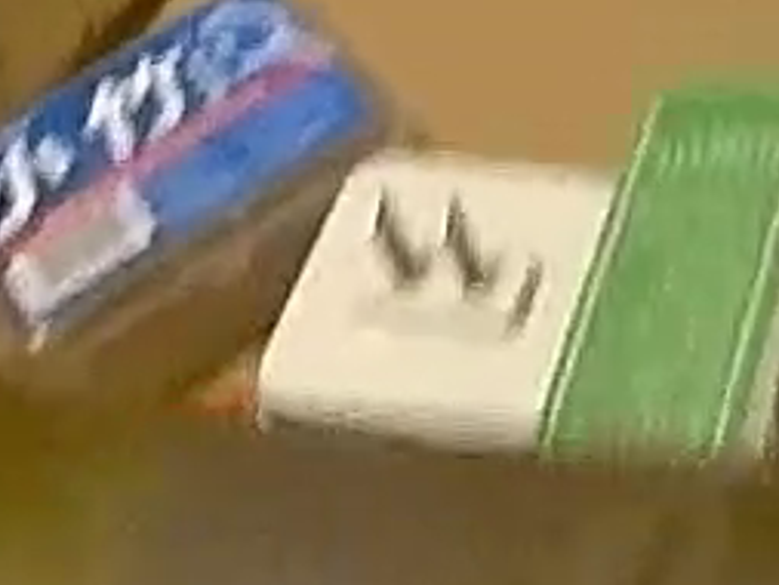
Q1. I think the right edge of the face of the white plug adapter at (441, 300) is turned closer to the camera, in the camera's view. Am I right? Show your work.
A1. Normal (right, down, forward): [-0.36, -0.56, -0.75]
Result: Yep

